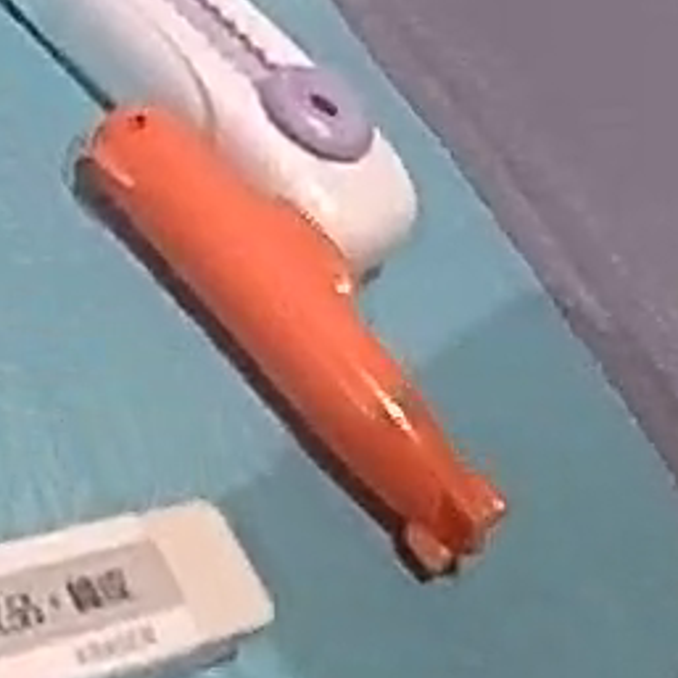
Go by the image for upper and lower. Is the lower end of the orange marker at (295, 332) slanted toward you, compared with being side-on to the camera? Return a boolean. true
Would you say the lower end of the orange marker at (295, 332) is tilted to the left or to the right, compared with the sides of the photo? to the right
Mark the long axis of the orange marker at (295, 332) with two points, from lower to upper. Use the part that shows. (472, 558) and (106, 115)
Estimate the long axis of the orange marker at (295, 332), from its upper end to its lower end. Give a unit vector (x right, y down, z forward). x=0.64, y=0.75, z=-0.16
